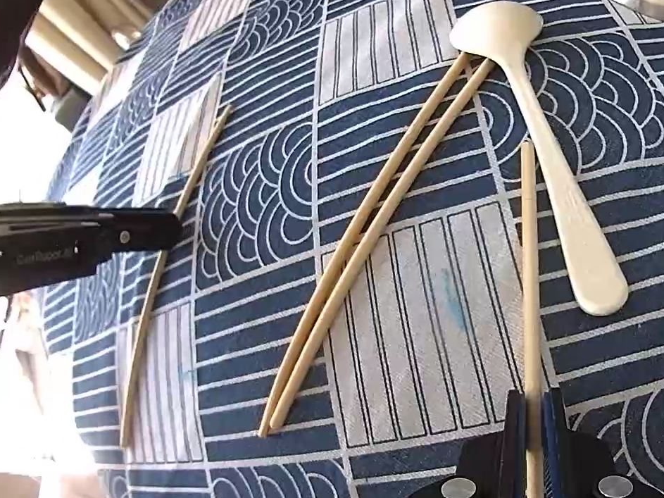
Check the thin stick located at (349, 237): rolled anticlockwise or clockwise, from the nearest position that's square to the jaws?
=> clockwise
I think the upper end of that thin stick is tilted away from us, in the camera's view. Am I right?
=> yes
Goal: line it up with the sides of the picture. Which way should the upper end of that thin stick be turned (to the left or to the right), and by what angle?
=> turn it 29° to the left
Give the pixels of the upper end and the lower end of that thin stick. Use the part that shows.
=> (467, 54) and (259, 435)
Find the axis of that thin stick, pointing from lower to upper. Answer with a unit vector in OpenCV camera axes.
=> [0.48, -0.87, 0.09]
